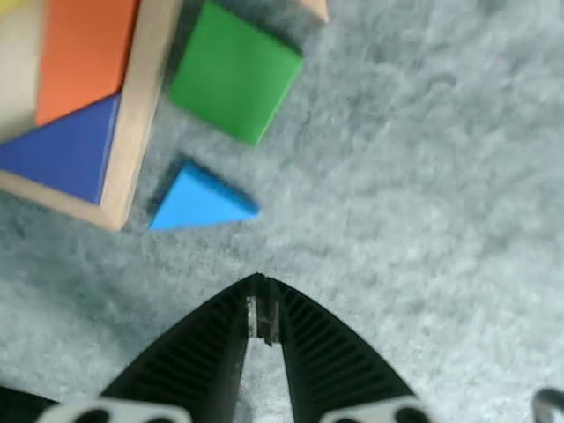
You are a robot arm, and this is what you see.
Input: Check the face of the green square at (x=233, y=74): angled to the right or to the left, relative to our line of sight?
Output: left
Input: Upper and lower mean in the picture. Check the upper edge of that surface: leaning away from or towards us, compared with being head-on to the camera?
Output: towards
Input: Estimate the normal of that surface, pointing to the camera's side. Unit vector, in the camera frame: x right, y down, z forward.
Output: x=-0.09, y=0.48, z=-0.87
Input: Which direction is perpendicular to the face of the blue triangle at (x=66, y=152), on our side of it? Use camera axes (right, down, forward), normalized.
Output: x=-0.07, y=0.51, z=-0.86
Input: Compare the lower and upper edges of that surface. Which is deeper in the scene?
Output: lower
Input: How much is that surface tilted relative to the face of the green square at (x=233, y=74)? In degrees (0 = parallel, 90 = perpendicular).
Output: 2°
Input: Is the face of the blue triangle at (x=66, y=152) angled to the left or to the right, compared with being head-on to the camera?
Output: left
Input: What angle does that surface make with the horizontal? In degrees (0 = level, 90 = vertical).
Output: 1°
